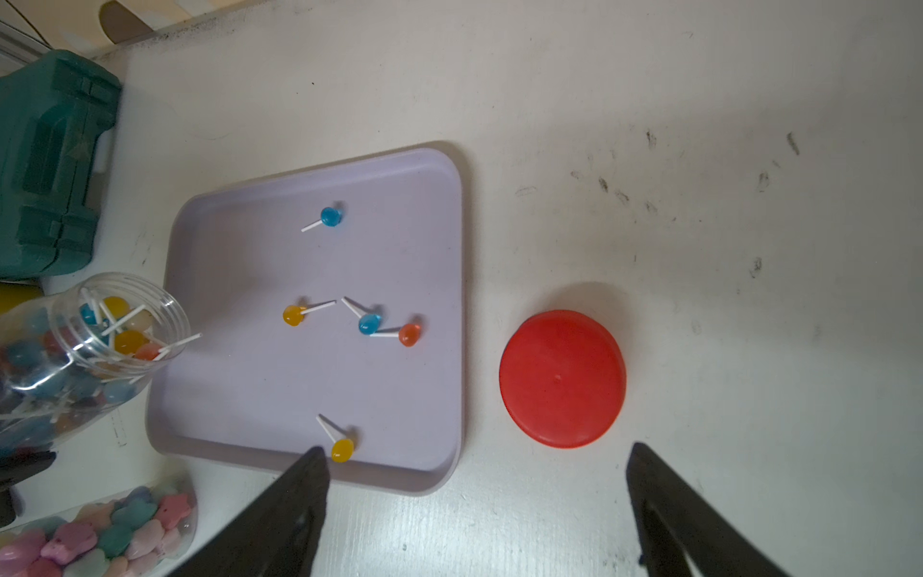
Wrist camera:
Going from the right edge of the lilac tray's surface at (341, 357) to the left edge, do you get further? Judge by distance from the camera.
yes

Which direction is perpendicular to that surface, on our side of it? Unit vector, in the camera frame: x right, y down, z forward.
x=-0.34, y=-0.13, z=-0.93

